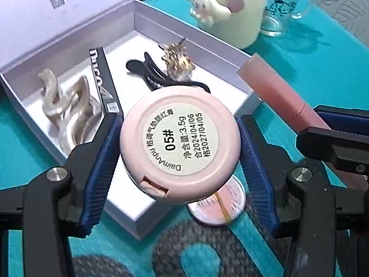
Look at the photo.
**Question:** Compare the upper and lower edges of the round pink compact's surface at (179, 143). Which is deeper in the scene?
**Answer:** upper

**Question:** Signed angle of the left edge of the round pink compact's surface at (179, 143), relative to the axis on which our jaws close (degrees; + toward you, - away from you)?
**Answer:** 4

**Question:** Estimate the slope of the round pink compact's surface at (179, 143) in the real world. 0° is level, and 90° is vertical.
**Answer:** 14°

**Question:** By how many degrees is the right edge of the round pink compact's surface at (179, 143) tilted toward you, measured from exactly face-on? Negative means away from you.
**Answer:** -6

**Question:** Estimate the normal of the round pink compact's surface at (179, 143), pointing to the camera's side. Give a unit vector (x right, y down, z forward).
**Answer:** (0.11, -0.30, -0.95)

